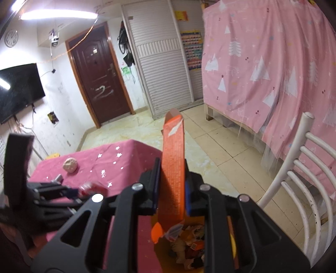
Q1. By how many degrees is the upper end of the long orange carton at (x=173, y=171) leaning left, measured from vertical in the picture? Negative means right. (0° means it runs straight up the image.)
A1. -2

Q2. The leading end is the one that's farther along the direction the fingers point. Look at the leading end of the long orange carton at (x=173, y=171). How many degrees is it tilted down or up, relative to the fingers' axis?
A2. 39° up

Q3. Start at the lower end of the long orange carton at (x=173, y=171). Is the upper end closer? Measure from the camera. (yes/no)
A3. no

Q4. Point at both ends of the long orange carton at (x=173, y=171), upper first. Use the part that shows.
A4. (x=175, y=109) and (x=170, y=232)

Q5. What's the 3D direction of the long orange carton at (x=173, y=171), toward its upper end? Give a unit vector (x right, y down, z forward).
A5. (0.06, -0.83, 0.56)

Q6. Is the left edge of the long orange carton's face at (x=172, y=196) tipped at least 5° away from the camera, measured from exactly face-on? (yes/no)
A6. yes

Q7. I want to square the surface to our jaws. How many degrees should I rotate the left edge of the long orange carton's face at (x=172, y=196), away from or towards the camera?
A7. turn it 27° towards the camera

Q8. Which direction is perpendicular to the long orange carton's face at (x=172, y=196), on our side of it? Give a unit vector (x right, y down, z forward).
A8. (-0.46, -0.45, -0.76)

